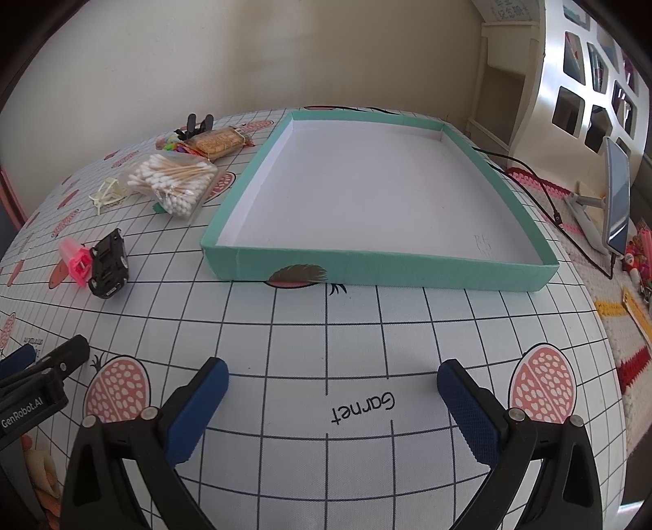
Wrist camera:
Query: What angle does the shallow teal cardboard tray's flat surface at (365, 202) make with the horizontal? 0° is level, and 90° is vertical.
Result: 1°
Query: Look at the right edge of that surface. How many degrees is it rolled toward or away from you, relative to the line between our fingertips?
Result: 0°
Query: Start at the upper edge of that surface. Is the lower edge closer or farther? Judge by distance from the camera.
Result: closer
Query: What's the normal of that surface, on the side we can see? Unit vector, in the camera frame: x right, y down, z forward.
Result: (-0.01, -0.65, -0.76)
